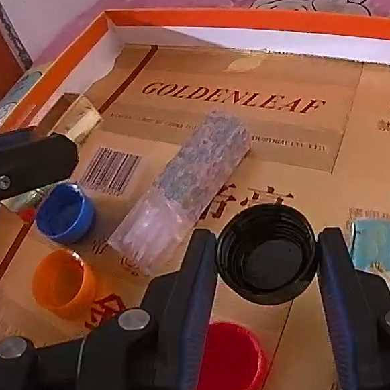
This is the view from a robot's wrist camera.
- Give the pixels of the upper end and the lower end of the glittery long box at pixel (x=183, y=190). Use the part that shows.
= (x=239, y=118) and (x=128, y=262)
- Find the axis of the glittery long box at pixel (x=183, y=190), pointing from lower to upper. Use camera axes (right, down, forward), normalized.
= x=0.59, y=-0.78, z=0.22
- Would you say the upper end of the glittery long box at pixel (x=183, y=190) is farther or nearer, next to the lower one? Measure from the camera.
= Farther.
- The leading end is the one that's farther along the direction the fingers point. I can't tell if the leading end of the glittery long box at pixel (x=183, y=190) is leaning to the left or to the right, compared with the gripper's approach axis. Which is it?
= To the right.
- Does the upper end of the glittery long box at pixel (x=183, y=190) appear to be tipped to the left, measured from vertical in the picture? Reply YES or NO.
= NO
